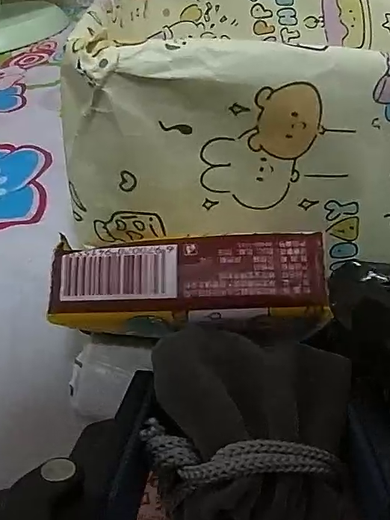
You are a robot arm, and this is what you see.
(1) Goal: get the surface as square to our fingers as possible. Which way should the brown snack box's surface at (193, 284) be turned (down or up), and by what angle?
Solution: turn it down by 33°
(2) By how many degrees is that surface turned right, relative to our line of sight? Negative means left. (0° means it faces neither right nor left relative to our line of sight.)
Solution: -3
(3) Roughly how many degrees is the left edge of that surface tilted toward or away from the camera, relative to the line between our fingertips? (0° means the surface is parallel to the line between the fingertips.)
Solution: toward the camera by 3°
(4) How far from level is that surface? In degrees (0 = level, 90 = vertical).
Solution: 27°
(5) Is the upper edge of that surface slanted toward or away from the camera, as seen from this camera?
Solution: away from the camera
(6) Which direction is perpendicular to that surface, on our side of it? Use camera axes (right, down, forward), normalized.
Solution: (-0.04, -0.32, -0.94)
